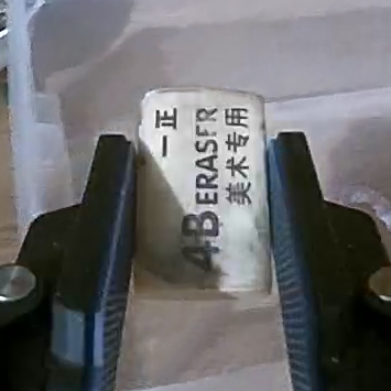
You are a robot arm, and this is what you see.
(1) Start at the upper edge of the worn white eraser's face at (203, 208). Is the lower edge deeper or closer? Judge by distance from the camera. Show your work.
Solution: Normal (right, down, forward): x=-0.12, y=-0.19, z=-0.97
Result: closer
